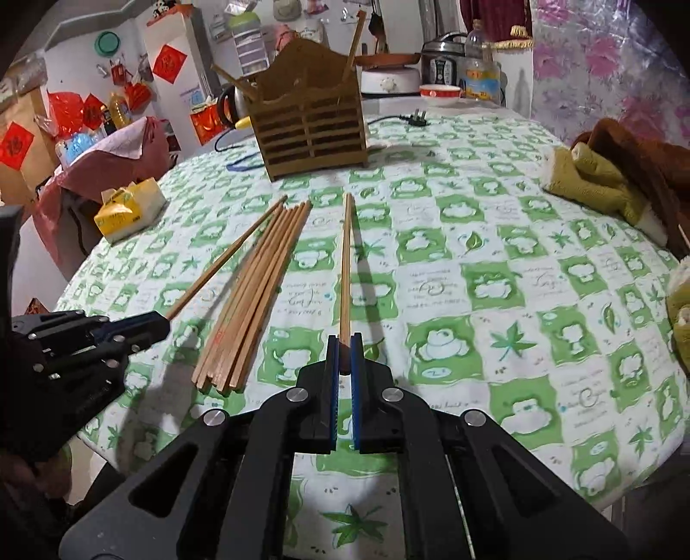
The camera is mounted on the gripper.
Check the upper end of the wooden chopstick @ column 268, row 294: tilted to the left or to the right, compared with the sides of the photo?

to the right

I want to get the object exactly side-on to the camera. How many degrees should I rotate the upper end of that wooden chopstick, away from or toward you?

turn it 39 deg toward me

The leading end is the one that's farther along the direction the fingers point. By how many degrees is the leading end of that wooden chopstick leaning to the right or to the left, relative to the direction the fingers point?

10 deg to the right

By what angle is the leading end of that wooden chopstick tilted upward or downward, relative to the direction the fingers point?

33 deg upward

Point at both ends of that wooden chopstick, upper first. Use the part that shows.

column 309, row 201 and column 233, row 389

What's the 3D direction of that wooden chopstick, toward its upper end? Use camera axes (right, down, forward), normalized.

(0.14, -0.74, 0.65)

